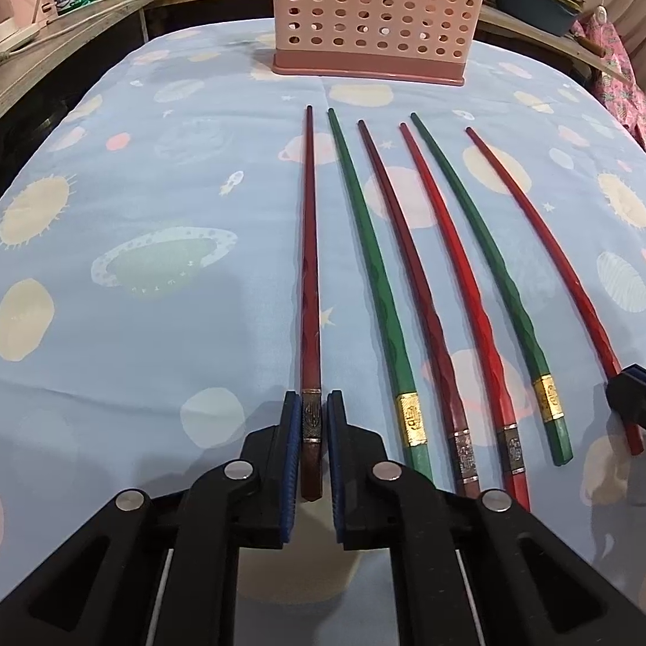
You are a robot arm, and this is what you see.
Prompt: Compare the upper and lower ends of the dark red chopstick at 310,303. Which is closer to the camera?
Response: The lower end.

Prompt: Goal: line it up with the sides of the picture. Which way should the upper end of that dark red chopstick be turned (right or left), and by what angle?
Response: Turn it 1 degree right.

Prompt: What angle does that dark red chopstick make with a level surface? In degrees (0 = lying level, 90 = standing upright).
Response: 0 degrees.

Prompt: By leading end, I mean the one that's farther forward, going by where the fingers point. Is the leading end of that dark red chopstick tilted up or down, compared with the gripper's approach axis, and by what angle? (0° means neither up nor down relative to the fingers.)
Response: 45 degrees up.

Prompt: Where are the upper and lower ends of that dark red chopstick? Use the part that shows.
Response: 308,105 and 312,501

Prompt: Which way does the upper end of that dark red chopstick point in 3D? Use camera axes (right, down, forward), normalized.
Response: (-0.03, -0.89, 0.46)

